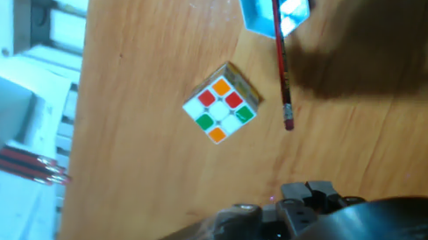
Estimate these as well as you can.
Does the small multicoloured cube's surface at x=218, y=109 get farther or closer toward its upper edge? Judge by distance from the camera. closer
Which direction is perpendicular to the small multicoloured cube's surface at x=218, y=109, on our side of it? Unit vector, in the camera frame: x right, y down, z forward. x=-0.14, y=0.39, z=-0.91
